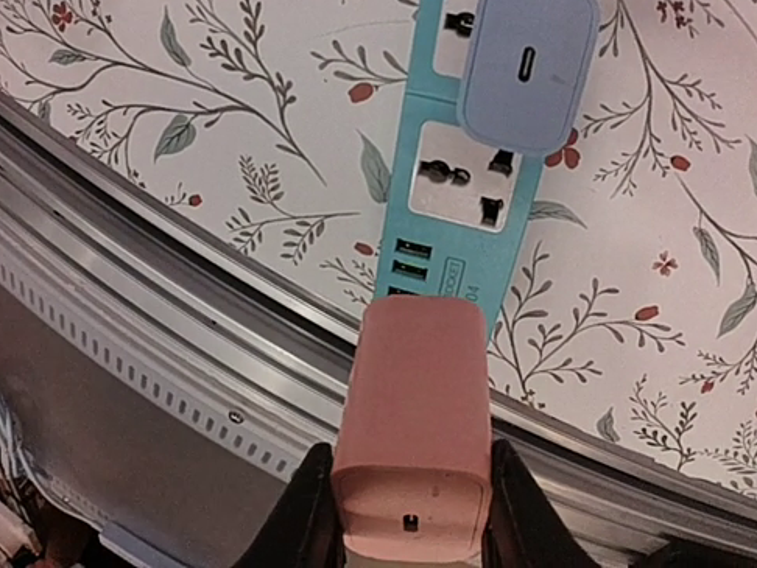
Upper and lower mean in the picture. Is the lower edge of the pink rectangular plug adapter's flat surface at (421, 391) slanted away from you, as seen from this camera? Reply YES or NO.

NO

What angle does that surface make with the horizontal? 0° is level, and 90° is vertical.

87°

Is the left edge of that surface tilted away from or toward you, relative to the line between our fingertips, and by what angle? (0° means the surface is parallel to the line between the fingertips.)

Toward by 3°

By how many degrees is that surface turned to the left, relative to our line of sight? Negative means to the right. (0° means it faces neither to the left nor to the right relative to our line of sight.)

-4

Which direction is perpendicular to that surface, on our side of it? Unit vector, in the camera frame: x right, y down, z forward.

(0.01, -0.79, -0.62)

